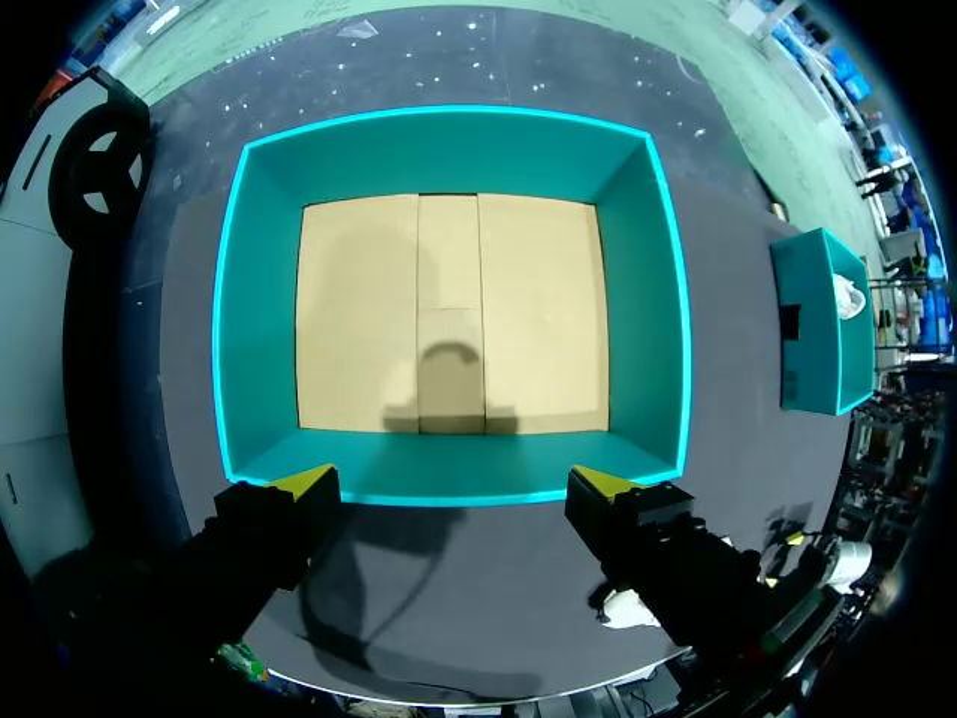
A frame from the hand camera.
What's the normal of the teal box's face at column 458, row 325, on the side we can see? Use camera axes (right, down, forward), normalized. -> (0.07, 0.02, -1.00)
